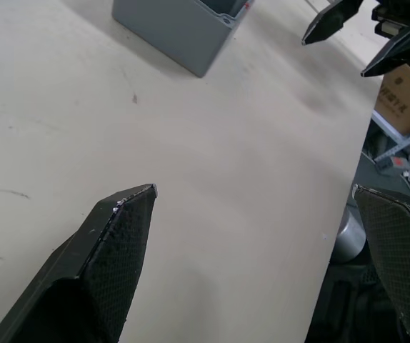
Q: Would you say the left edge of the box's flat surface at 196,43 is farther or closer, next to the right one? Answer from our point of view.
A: Farther.
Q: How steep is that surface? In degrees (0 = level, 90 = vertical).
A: 86 deg.
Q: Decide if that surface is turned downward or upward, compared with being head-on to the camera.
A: Down.
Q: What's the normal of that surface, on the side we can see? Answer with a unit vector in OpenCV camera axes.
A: [-0.25, 0.72, -0.65]
